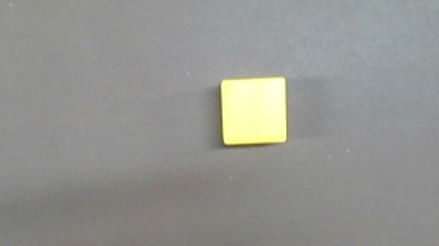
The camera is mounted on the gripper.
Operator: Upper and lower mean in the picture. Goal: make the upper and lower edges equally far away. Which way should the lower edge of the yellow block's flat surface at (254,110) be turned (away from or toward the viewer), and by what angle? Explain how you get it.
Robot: Normal (right, down, forward): [-0.02, 0.05, -1.00]
Result: Turn it toward the viewer by 2 degrees
